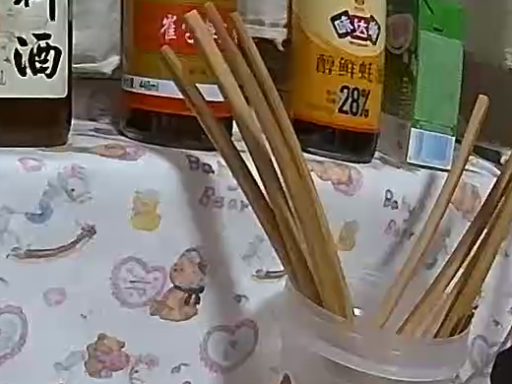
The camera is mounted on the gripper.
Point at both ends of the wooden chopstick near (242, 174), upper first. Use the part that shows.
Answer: (160, 50) and (313, 305)
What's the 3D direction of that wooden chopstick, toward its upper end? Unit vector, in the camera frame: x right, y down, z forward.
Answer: (-0.52, -0.84, -0.12)
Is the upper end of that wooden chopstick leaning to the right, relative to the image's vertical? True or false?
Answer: False
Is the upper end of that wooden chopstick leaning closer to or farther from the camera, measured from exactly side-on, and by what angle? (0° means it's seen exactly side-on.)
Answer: 5 degrees closer
